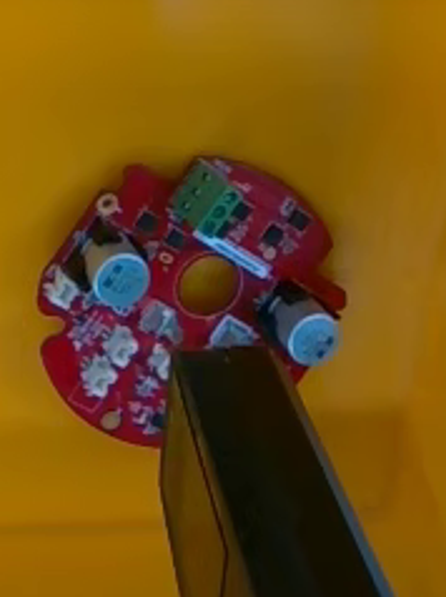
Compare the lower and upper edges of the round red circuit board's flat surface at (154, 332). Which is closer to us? upper
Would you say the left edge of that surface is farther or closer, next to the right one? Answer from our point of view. closer
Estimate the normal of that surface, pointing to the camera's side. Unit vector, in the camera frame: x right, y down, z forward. [0.40, 0.47, -0.79]
